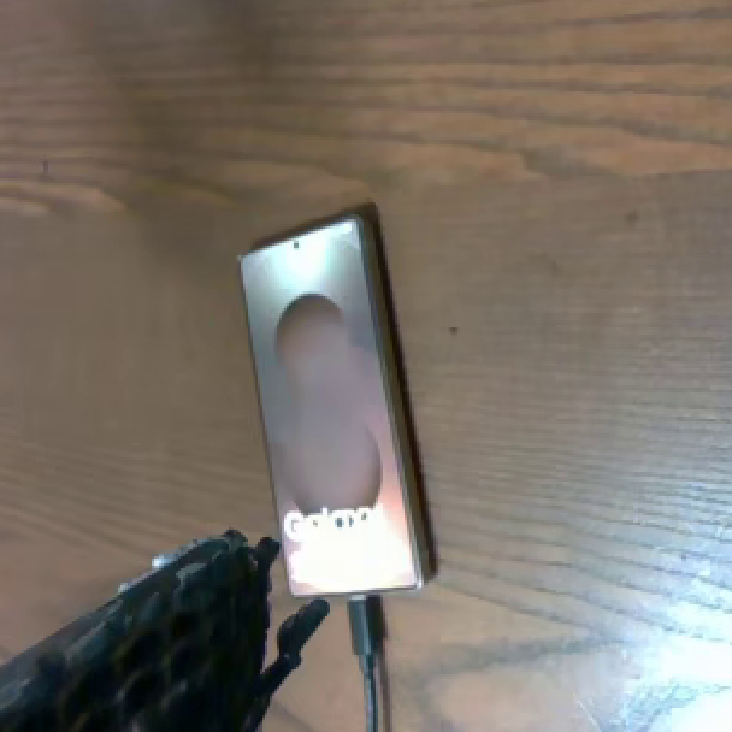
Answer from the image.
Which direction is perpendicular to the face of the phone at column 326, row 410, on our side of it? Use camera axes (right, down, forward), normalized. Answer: [-0.66, 0.06, -0.75]
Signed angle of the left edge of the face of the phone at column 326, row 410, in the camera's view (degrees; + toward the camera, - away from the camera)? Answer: -44
